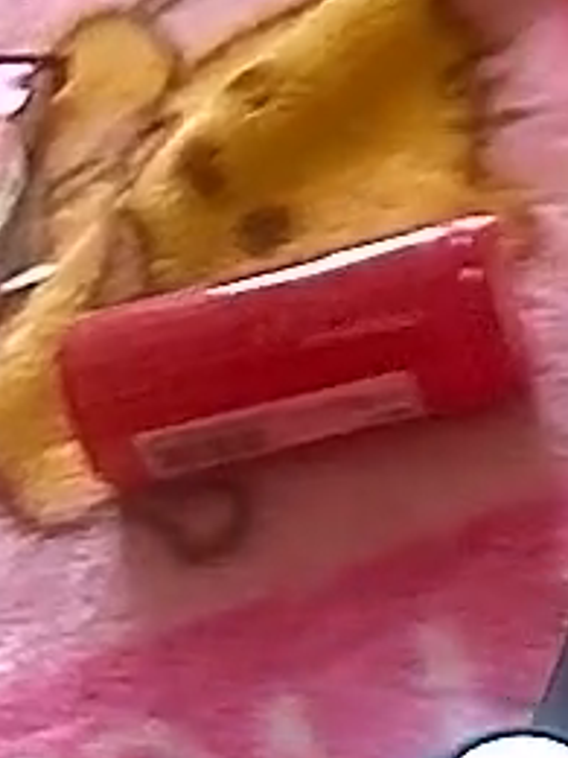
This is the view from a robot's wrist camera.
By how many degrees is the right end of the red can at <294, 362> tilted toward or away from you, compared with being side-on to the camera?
Toward by 14°

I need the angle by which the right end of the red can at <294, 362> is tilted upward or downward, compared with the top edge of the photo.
Up by 15°

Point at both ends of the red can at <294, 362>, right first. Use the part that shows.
<520, 301> and <69, 421>

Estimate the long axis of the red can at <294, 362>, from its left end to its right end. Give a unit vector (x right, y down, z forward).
x=0.93, y=-0.25, z=-0.25

